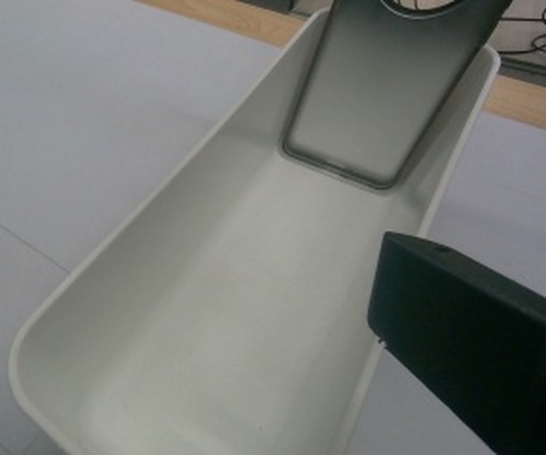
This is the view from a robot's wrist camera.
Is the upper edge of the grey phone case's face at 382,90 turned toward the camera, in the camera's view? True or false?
true
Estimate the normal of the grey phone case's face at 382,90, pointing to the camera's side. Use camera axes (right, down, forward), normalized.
[-0.29, 0.54, -0.79]
